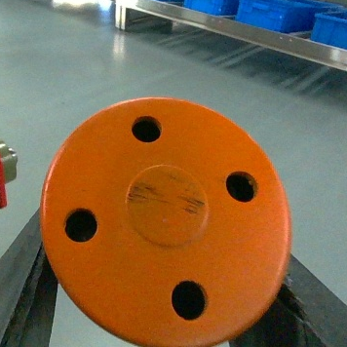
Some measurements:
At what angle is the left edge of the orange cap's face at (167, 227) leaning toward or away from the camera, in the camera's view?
7° toward
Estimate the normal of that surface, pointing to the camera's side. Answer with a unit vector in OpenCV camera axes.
[0.13, -0.12, -0.98]
